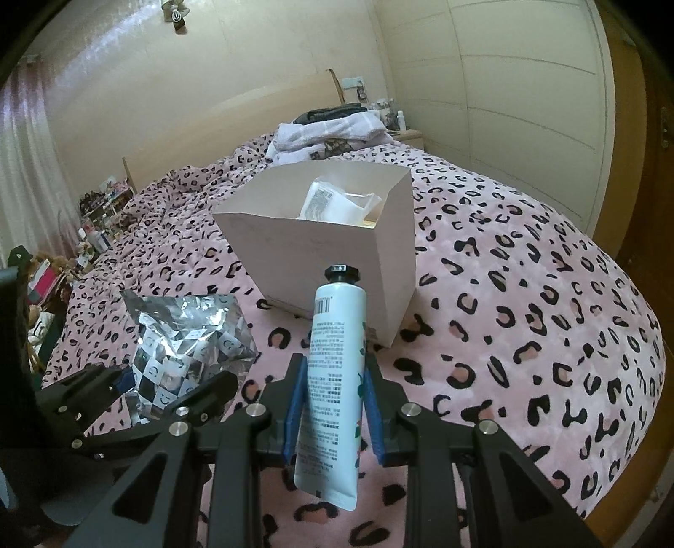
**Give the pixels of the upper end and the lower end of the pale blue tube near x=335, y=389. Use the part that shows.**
x=346, y=265 and x=323, y=509

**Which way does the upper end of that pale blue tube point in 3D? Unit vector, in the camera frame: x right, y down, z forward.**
(0.08, -0.94, 0.34)

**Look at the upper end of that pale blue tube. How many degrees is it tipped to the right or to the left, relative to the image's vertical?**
5° right.

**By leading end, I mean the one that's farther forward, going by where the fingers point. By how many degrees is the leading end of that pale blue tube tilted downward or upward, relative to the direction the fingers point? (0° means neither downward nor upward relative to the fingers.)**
59° up.

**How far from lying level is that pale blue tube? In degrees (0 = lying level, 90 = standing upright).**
25°.

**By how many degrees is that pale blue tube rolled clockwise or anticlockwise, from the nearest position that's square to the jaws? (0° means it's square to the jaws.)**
6° clockwise.

